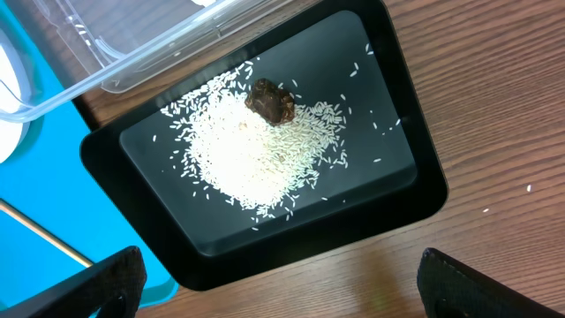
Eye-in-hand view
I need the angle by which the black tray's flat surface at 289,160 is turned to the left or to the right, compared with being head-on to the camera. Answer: 4 deg left
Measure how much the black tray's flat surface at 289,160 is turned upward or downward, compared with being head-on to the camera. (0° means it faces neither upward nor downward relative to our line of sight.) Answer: 23 deg down
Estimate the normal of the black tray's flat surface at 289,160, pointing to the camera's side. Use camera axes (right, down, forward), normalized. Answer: x=-0.09, y=0.39, z=-0.92
